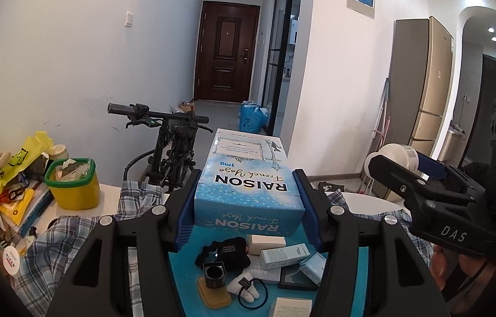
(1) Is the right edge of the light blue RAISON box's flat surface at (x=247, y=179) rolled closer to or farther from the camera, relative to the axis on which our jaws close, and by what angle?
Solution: farther by 9°
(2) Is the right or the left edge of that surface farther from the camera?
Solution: right
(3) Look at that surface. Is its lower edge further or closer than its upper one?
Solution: closer
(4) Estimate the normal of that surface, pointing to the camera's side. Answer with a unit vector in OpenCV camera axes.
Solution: x=0.17, y=-0.84, z=-0.52
